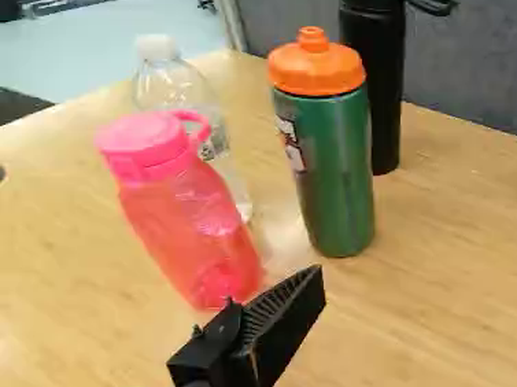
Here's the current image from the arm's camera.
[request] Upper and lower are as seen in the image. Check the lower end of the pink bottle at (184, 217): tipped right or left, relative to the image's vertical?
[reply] Right.
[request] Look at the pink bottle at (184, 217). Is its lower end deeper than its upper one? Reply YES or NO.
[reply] YES
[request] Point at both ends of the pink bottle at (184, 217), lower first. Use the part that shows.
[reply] (232, 307) and (131, 114)
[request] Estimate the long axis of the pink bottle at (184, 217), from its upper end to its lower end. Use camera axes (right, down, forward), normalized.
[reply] [0.23, 0.81, 0.54]
